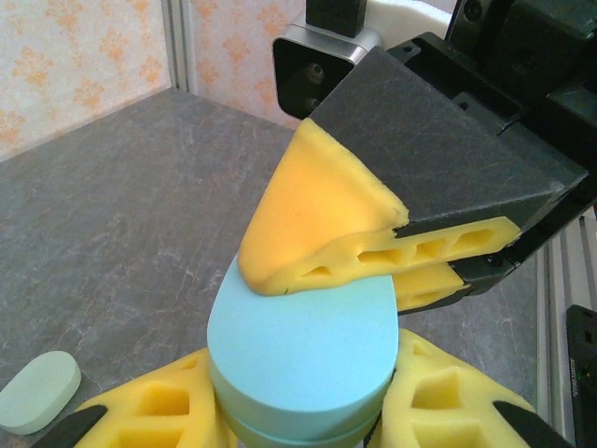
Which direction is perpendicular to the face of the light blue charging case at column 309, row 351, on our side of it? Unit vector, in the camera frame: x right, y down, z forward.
(0.02, -0.78, -0.63)

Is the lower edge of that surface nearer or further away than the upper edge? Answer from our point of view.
Nearer.

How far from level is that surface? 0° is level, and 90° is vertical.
7°.

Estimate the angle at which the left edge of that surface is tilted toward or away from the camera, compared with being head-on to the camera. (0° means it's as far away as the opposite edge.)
Toward the camera by 3°.

